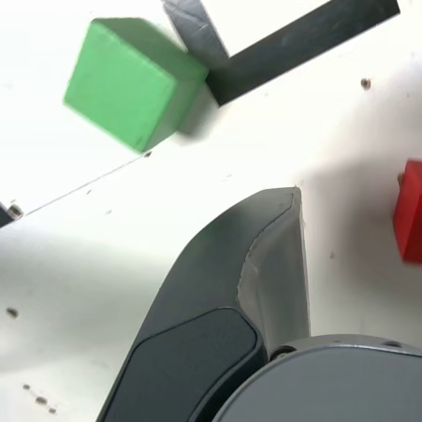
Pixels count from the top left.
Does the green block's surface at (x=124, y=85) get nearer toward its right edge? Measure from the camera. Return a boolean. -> true
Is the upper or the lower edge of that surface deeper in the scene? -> lower
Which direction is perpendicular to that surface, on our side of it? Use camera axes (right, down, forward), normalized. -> x=-0.32, y=0.46, z=-0.83
